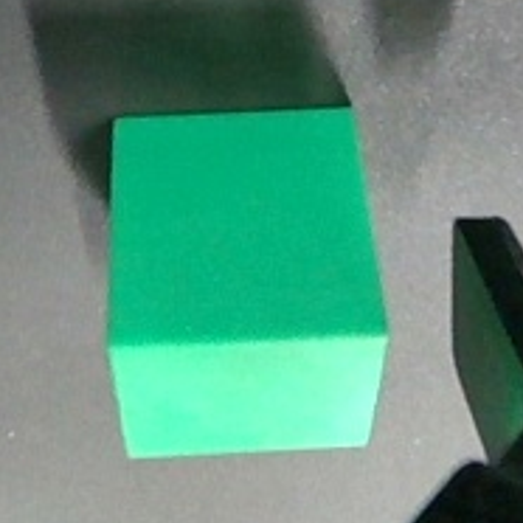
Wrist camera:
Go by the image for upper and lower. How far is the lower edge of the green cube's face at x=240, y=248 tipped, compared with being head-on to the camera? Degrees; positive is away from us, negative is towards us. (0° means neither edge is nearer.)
-26

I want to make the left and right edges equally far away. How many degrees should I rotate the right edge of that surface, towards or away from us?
0°

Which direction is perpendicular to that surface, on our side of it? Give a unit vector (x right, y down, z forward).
(0.01, -0.42, -0.91)

